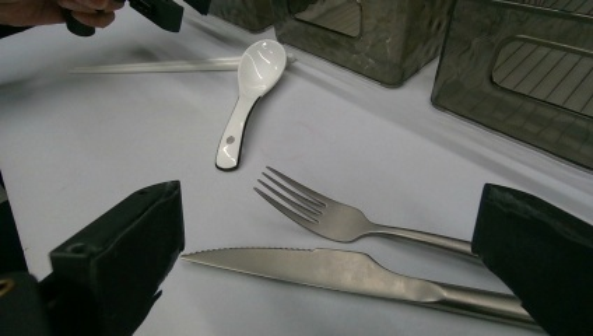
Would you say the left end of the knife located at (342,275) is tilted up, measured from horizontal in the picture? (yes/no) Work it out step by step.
Ends: left (184,245); right (537,312)
Result: Yes.
